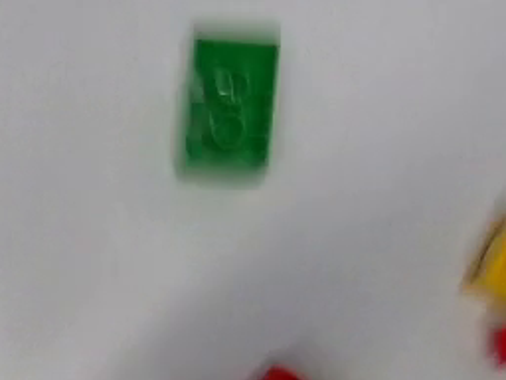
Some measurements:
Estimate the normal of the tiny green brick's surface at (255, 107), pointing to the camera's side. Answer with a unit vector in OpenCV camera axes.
x=0.21, y=-0.25, z=-0.95
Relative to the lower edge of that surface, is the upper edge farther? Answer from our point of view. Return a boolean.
true
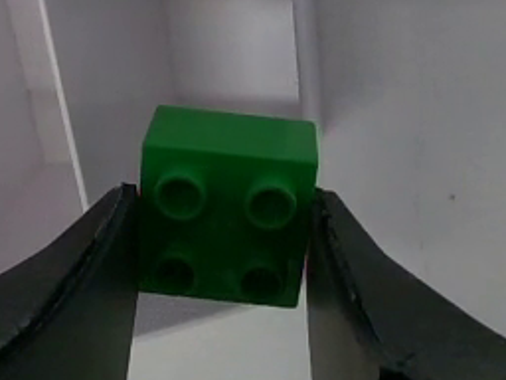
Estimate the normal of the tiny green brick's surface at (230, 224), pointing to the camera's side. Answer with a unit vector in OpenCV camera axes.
x=-0.03, y=0.44, z=-0.90
